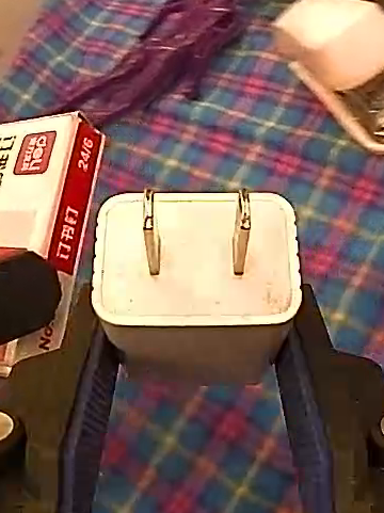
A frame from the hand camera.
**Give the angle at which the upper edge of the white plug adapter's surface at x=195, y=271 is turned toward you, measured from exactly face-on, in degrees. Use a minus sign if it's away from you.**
-24

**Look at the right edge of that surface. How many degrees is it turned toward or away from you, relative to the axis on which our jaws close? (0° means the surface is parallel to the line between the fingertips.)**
2 degrees toward

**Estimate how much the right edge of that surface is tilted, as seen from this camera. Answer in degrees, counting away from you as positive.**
-1

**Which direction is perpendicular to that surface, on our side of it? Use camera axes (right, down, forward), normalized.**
[-0.03, -0.43, -0.90]

